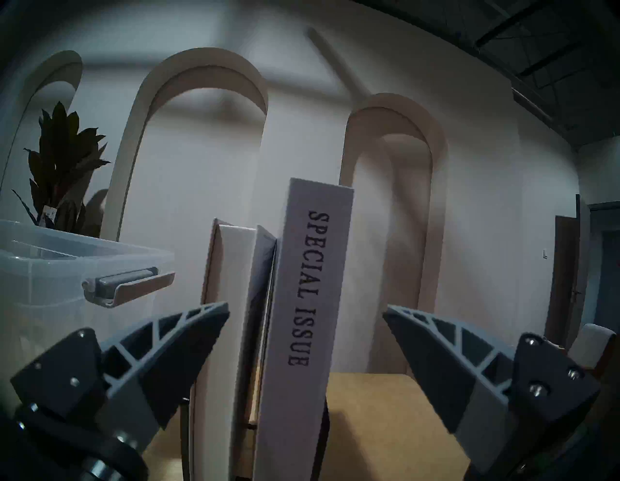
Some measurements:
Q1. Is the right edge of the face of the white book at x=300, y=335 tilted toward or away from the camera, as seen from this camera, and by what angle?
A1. 8° away

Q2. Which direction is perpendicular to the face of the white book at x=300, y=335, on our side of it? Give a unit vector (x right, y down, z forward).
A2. x=0.16, y=-0.01, z=-0.99

